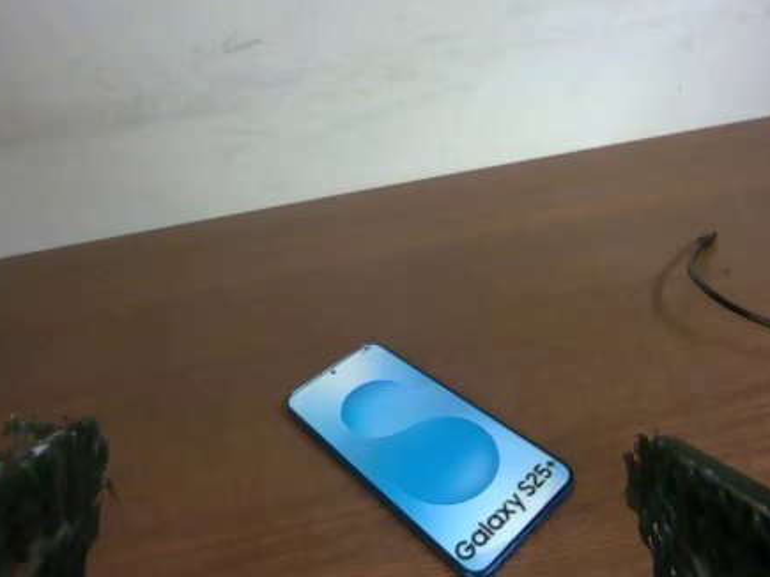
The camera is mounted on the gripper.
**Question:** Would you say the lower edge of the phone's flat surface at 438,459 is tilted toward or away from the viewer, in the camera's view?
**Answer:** toward the viewer

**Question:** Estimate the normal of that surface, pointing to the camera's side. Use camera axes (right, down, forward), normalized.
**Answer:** [-0.16, -0.82, -0.55]

